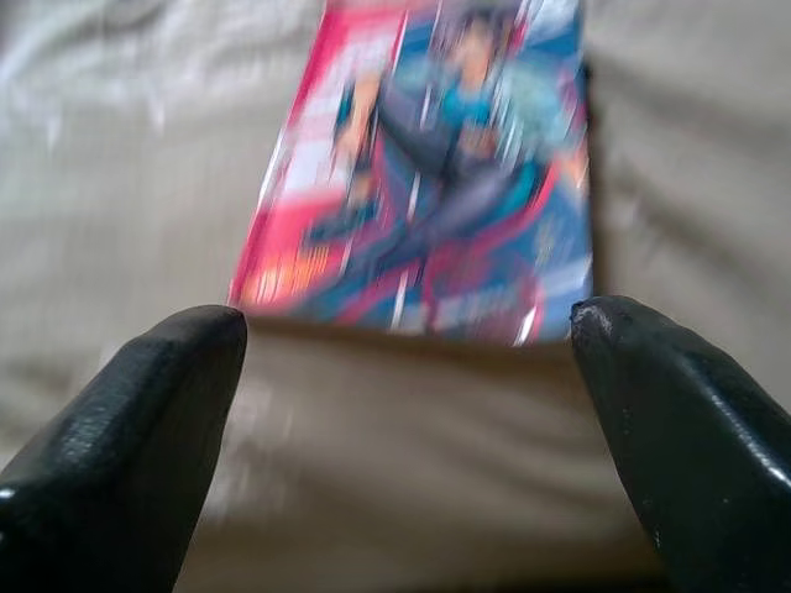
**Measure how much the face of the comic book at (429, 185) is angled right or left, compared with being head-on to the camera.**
7° left

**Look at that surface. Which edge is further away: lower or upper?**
upper

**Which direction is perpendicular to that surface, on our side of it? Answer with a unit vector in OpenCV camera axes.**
[-0.15, -0.38, -0.91]

